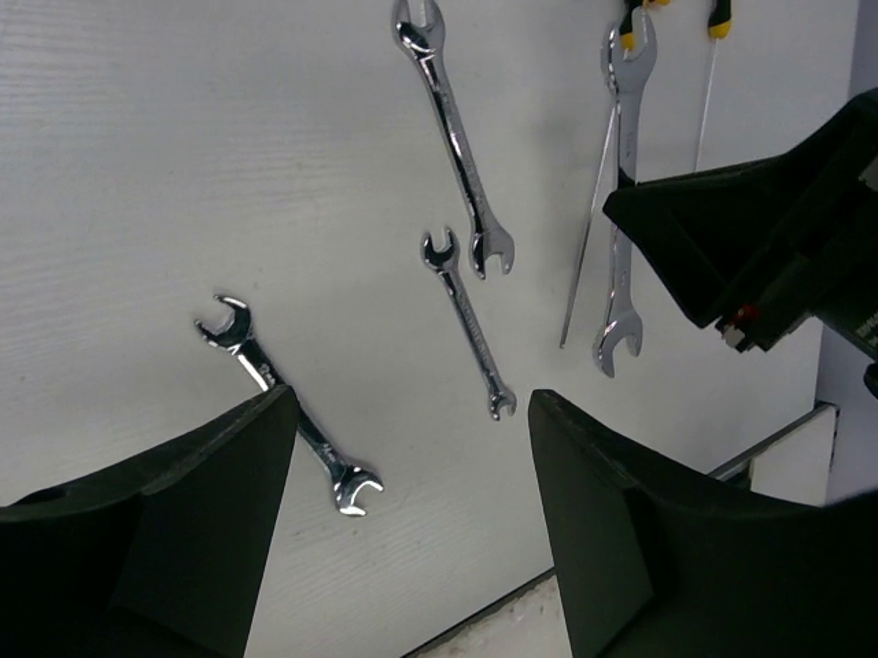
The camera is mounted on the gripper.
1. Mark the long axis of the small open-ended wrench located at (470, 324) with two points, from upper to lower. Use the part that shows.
(431, 231) and (508, 416)
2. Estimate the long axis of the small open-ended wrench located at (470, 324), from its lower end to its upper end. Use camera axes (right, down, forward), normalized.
x=-0.37, y=-0.83, z=-0.42
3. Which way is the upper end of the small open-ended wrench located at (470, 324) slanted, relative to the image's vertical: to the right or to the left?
to the left
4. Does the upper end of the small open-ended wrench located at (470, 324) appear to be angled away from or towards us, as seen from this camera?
towards us
